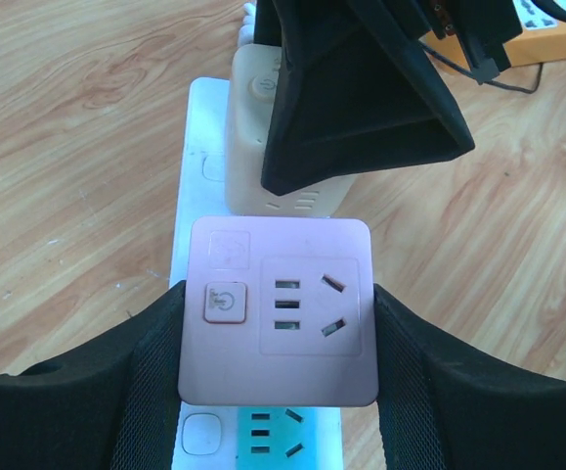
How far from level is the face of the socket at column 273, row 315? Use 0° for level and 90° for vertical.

12 deg.

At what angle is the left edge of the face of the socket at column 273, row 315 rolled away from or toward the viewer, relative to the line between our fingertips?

2 deg toward.

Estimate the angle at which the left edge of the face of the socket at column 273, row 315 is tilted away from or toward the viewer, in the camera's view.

0 deg.

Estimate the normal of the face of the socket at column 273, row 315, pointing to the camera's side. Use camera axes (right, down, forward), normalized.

x=0.03, y=-0.31, z=-0.95

